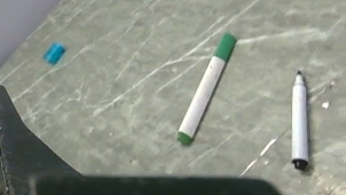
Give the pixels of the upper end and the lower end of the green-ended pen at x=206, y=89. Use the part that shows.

x=231, y=34 and x=181, y=142

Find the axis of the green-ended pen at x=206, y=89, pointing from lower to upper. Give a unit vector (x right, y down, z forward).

x=0.40, y=-0.84, z=0.37

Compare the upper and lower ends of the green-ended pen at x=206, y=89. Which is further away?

upper

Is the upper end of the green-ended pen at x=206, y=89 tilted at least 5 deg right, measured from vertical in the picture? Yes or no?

yes

